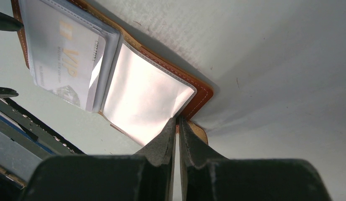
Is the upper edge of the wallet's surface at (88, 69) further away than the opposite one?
No.

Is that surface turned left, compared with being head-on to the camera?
Yes.

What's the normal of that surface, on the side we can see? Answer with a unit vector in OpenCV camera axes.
x=-0.24, y=0.64, z=-0.73

